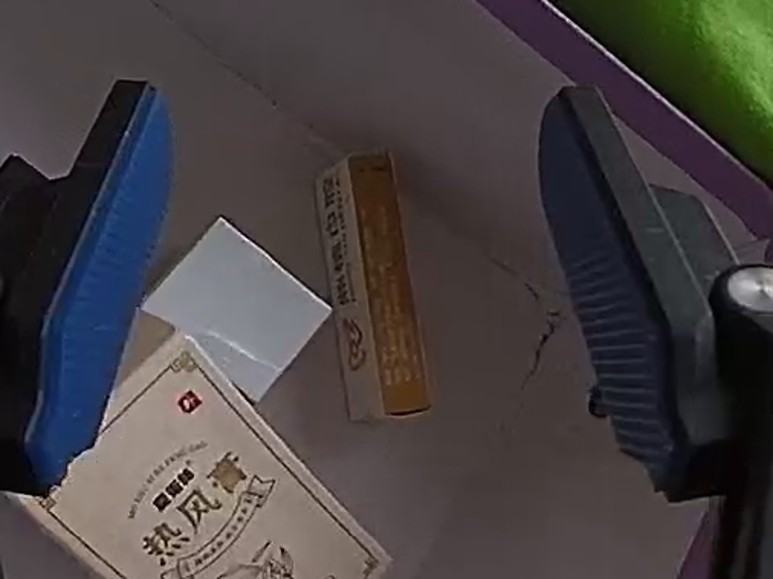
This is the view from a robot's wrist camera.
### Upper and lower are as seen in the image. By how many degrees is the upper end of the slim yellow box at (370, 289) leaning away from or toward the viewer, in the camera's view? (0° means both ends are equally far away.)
away from the viewer by 6°

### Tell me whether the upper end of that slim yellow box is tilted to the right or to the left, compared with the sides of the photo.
to the left

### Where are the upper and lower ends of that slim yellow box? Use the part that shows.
(351, 156) and (389, 421)

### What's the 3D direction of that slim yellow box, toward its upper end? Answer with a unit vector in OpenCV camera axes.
(-0.14, -0.98, 0.11)

